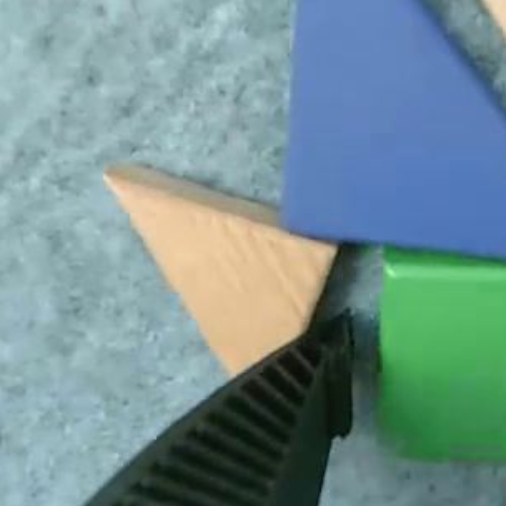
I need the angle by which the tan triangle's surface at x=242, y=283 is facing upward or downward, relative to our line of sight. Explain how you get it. Normal (right, down, forward): (-0.27, 0.52, -0.81)
Result: 35° down
